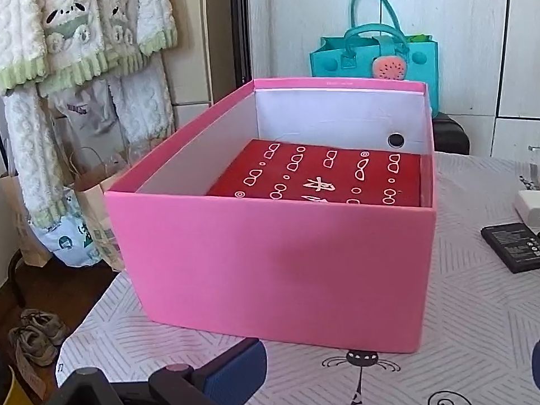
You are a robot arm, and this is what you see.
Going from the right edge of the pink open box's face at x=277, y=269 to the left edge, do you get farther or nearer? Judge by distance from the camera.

farther

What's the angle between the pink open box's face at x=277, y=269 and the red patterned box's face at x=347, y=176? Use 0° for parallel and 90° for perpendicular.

82°

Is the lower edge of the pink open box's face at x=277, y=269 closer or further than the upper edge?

further

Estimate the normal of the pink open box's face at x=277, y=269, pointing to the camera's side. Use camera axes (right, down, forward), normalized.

x=-0.30, y=0.50, z=-0.81

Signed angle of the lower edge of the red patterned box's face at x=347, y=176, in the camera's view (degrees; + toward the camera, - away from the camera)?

55

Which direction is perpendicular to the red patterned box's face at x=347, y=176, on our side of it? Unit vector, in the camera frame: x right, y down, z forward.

x=-0.11, y=-0.78, z=-0.61

